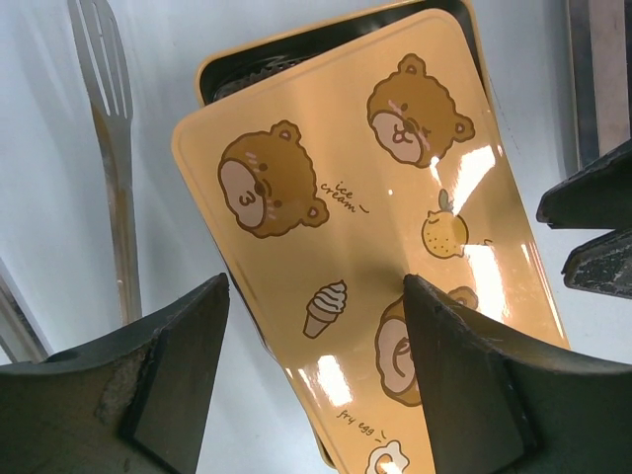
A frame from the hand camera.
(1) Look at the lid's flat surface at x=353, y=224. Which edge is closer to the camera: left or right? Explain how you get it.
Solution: Normal (right, down, forward): (0.15, 0.15, -0.98)
Result: left
